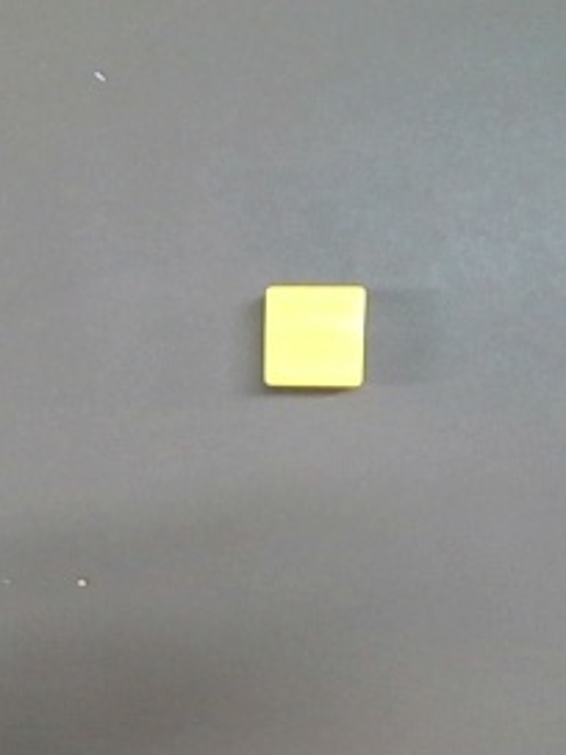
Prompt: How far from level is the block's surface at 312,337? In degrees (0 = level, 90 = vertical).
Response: 3 deg

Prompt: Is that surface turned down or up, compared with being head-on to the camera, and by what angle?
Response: 3 deg up

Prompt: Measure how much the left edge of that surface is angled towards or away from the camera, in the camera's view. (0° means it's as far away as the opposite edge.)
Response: 4 deg away from the camera

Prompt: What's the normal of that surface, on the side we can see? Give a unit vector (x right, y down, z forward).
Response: [-0.10, -0.02, -0.99]

